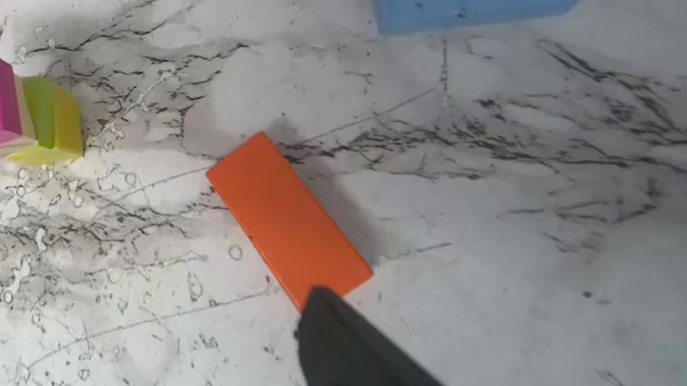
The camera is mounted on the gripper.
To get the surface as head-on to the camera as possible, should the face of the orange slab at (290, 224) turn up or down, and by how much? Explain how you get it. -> Normal (right, down, forward): [0.04, -0.07, -1.00]
Result: turn it 1 deg down
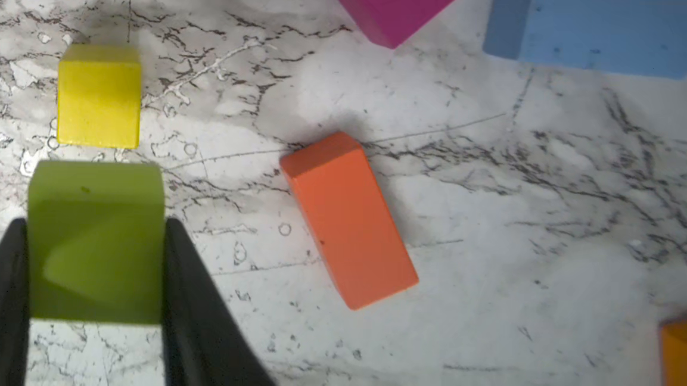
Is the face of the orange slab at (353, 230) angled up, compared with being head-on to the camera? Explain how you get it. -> Normal (right, down, forward): [0.42, 0.45, -0.79]
Result: no
